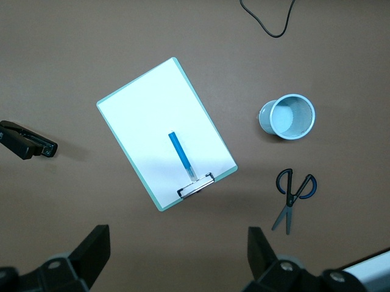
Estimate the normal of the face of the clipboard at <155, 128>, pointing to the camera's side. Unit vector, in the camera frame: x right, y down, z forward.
[-0.04, 0.07, -1.00]

